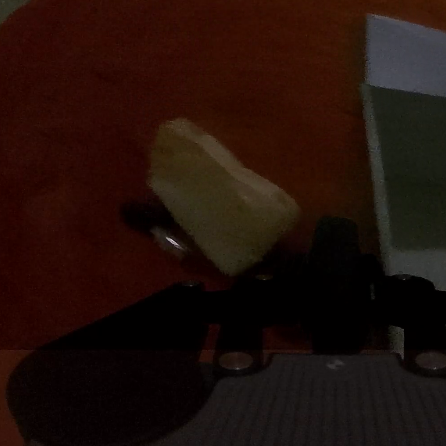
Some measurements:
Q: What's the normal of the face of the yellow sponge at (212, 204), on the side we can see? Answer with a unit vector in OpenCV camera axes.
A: [-0.69, 0.30, -0.66]
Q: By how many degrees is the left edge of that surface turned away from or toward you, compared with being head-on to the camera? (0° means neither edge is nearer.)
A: 48° away from me
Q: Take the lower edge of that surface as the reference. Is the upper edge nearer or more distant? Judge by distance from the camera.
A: nearer
